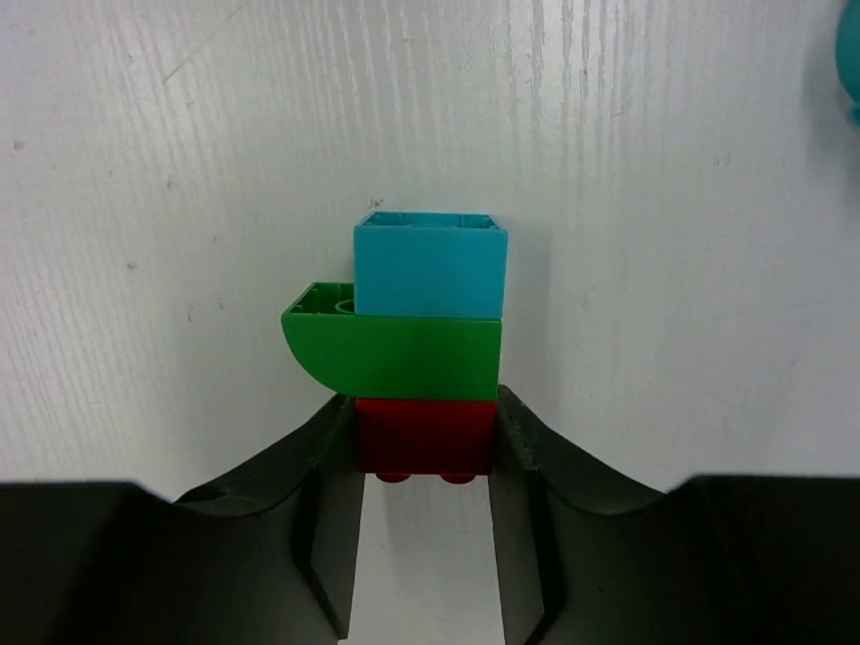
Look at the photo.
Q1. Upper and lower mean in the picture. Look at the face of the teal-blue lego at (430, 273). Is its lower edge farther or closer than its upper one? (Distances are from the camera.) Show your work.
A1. Normal (right, down, forward): (0.00, 0.31, -0.95)
Result: farther

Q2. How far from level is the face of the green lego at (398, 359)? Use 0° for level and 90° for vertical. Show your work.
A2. Normal (right, down, forward): (-0.02, 0.34, -0.94)
Up: (-0.01, 0.30, -0.96)
Result: 3 degrees

